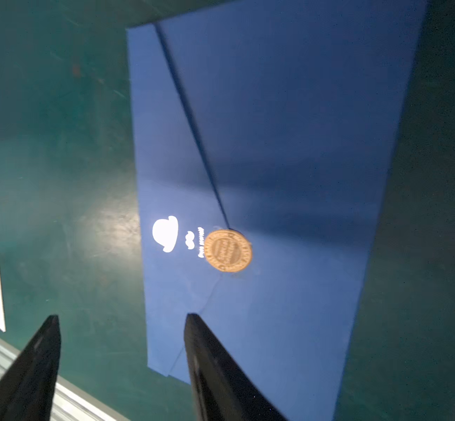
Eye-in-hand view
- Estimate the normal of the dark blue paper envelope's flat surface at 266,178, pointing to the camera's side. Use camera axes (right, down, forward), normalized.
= (-0.10, 0.33, -0.94)
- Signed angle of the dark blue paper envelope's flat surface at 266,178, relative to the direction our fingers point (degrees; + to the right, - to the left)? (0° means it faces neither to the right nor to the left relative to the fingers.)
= -29
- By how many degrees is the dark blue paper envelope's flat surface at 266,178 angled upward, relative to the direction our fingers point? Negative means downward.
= 7
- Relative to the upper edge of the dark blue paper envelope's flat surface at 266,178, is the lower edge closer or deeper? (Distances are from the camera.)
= deeper
